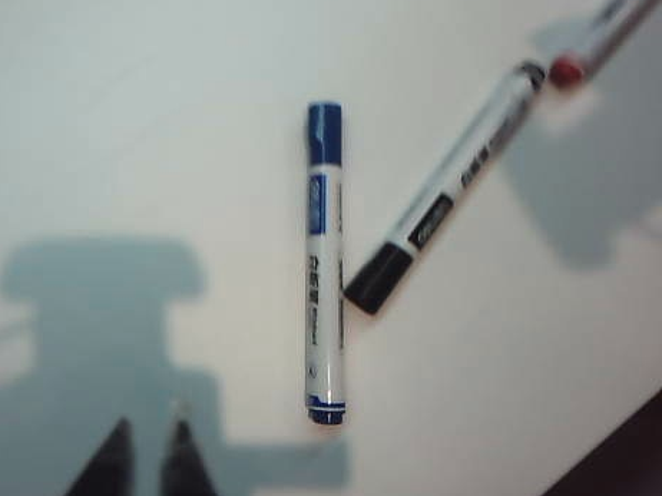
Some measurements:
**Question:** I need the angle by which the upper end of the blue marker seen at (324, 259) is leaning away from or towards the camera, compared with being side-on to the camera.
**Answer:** 8 deg away

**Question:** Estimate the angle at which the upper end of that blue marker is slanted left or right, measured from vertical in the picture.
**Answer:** 0 deg

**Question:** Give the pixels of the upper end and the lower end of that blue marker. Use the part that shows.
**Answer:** (324, 103) and (324, 423)

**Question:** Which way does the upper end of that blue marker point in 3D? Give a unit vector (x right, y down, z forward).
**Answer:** (0.01, -0.99, 0.14)

